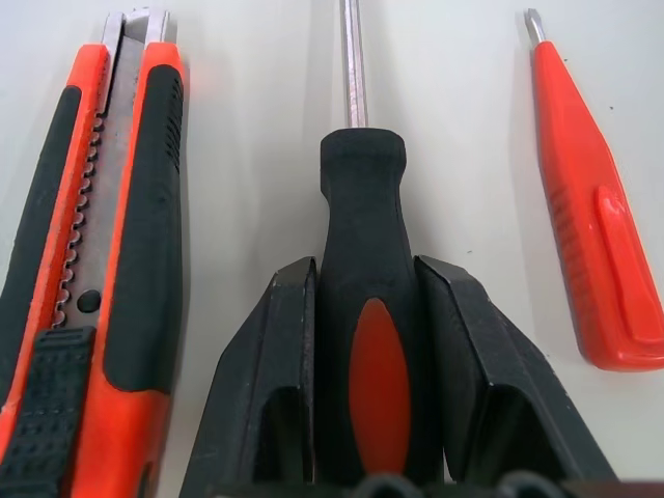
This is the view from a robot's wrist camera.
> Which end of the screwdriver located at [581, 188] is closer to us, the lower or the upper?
Lower.
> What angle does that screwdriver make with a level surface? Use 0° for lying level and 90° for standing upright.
2°.
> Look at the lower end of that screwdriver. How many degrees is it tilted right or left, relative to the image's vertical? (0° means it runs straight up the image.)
15° right.
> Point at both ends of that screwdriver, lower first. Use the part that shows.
[630, 370] and [530, 8]
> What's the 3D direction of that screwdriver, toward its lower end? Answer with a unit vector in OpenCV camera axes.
(-0.05, 0.89, -0.45)
